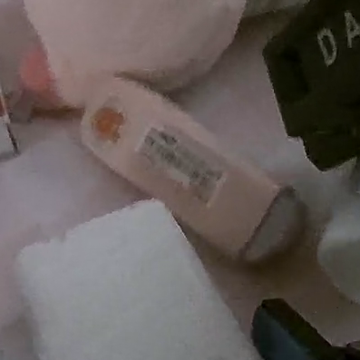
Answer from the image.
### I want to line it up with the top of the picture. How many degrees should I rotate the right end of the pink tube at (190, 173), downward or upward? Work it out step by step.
Ends: right (289, 250); left (91, 96)
Result: turn it 38° up

